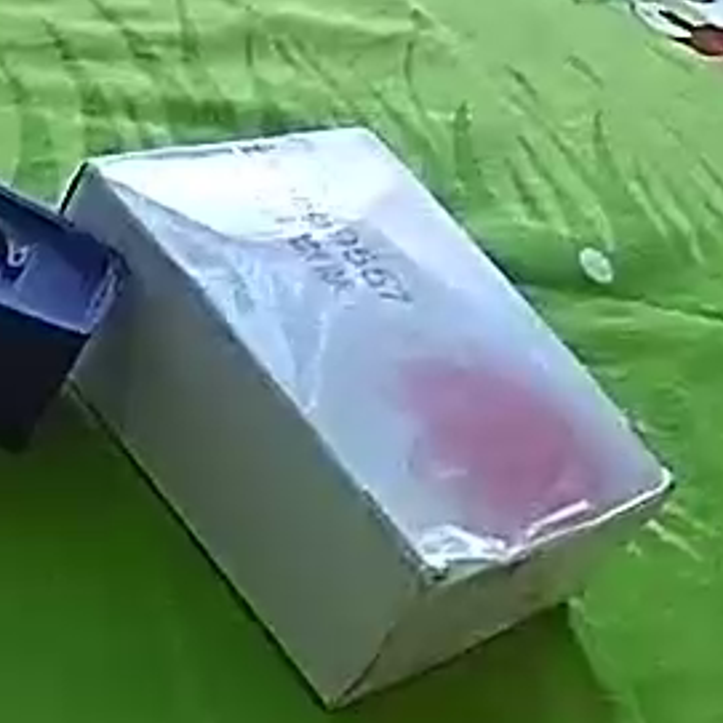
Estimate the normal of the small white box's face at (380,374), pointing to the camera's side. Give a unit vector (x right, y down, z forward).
x=0.47, y=-0.67, z=-0.57

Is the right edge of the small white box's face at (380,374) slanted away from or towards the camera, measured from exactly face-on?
away from the camera

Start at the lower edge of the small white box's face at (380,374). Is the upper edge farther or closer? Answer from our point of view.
farther

